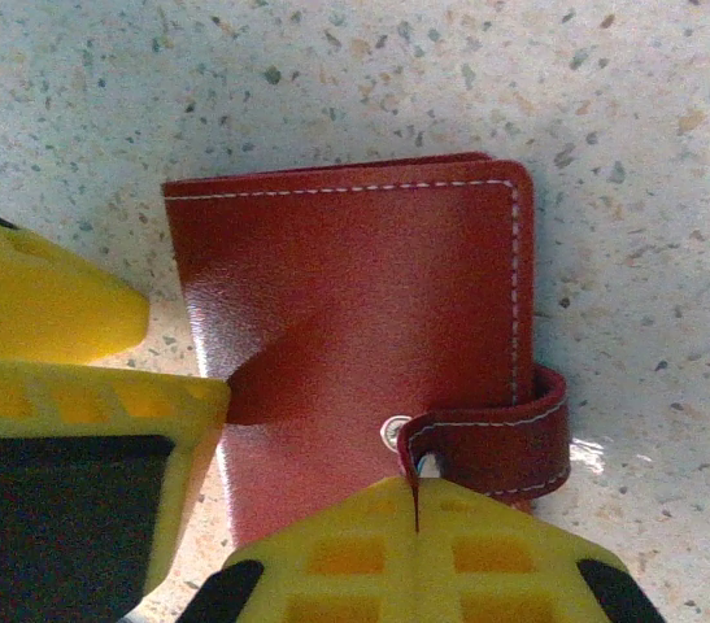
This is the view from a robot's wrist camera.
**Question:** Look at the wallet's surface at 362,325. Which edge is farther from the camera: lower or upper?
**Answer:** lower

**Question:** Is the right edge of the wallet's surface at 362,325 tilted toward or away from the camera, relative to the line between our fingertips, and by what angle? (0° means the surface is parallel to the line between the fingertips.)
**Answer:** toward by 15 deg

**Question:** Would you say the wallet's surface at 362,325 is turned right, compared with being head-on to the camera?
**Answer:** nope

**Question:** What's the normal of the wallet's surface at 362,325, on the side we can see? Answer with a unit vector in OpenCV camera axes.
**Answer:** (-0.37, 0.29, -0.88)

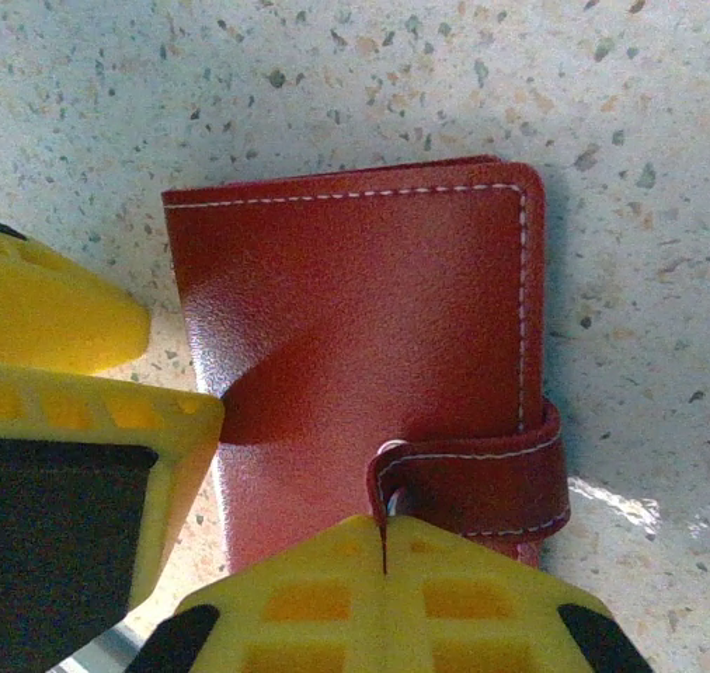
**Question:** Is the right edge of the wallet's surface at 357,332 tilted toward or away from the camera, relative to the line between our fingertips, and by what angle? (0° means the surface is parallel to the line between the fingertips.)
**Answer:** toward by 23 deg

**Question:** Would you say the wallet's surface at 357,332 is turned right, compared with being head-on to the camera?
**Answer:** nope

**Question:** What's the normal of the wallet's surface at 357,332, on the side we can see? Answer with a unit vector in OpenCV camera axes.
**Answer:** (-0.43, 0.27, -0.86)

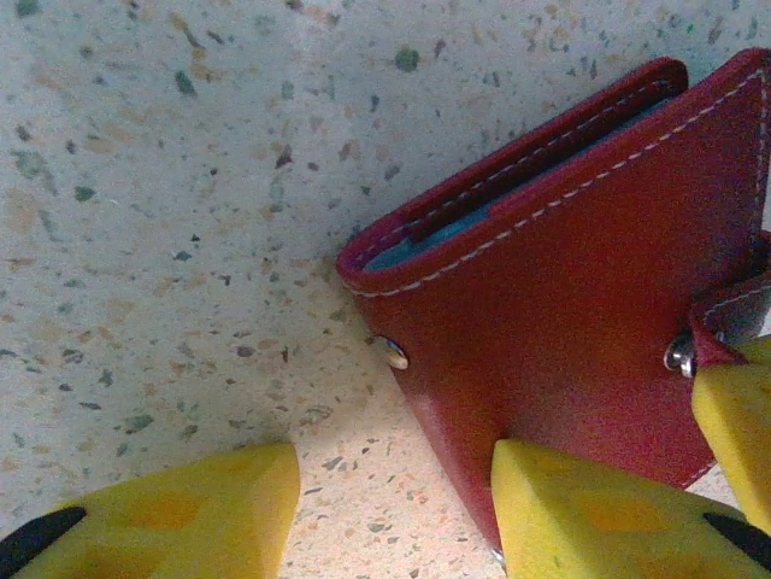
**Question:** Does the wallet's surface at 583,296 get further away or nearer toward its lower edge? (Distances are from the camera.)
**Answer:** further away

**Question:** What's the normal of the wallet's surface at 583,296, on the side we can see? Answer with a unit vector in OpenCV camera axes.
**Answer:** (0.36, 0.41, -0.84)

